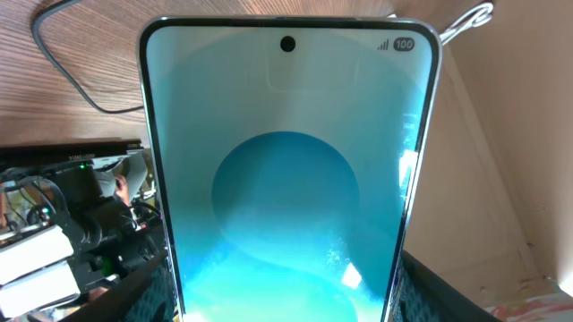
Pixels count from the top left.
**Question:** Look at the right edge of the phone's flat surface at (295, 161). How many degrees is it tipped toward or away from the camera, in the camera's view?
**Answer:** 0°

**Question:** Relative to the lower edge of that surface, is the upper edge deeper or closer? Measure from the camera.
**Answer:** closer

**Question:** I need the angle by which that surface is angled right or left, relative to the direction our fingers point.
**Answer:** left by 1°

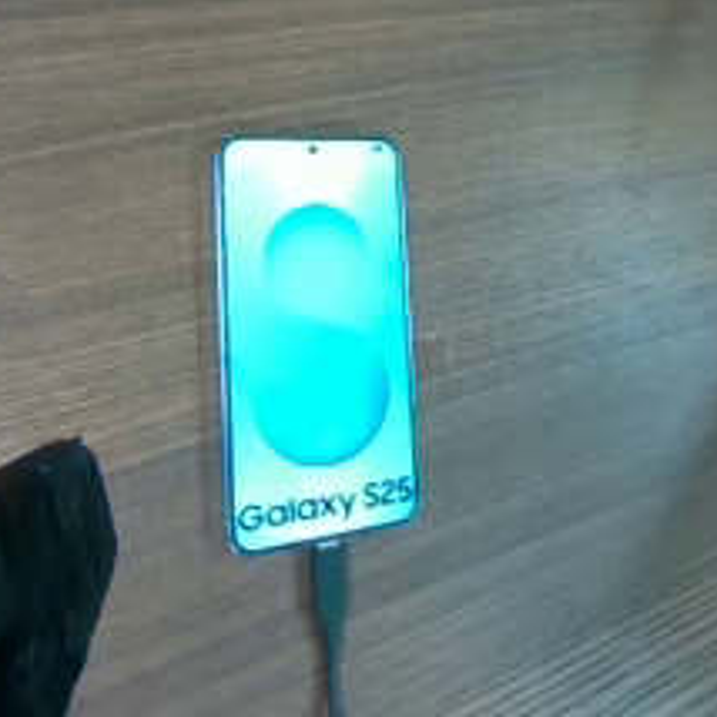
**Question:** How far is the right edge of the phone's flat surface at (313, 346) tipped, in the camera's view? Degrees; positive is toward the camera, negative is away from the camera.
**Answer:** -18

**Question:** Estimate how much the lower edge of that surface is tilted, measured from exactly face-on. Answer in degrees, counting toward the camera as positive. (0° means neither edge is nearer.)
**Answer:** 0

